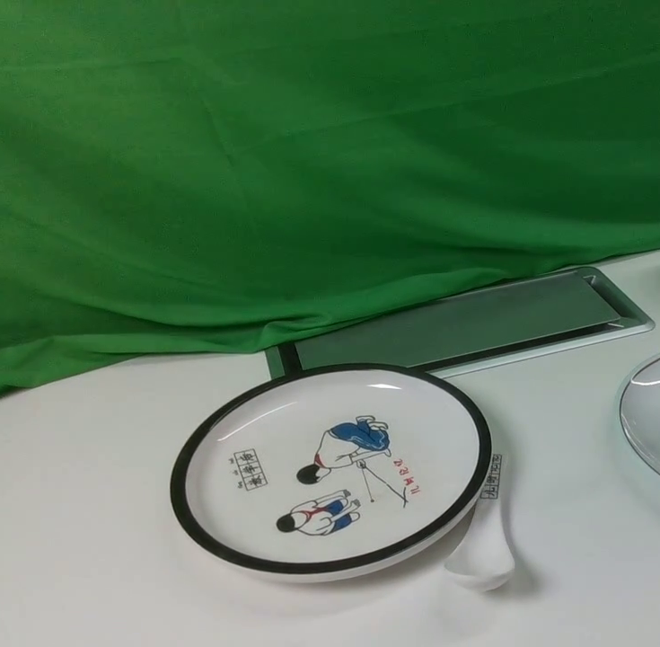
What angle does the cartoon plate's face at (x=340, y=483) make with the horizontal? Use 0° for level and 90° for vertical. 1 degree
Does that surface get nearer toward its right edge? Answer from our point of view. yep
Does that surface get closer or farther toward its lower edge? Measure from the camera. closer
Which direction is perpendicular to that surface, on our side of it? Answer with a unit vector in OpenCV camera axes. x=-0.12, y=-0.84, z=-0.53
